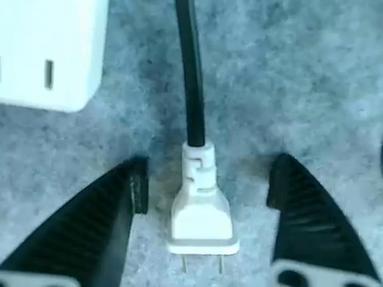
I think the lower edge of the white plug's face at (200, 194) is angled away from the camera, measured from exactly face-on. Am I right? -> yes
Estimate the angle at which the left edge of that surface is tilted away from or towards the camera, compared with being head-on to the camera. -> 3 degrees towards
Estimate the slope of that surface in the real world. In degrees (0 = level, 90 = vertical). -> 6 degrees
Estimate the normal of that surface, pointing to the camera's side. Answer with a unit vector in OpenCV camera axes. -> [0.02, 0.46, -0.89]
